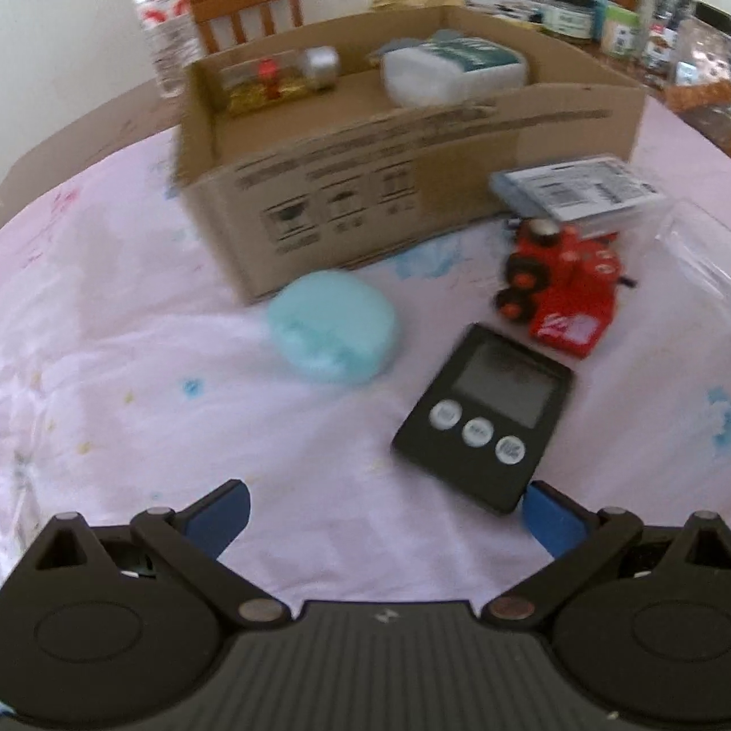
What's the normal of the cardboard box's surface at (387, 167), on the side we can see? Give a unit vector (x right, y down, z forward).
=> (0.36, 0.77, -0.52)
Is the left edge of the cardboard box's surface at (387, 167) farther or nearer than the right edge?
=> Nearer
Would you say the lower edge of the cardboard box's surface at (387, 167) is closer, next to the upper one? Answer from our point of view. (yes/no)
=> No
